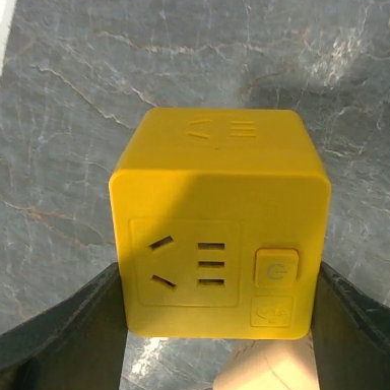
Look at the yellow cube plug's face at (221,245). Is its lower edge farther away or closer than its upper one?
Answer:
Farther away.
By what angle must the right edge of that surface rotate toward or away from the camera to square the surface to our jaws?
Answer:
0 deg.
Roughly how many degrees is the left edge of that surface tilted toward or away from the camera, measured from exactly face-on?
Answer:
0 deg.
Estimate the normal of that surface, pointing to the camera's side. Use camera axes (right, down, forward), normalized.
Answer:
x=-0.06, y=0.44, z=-0.90
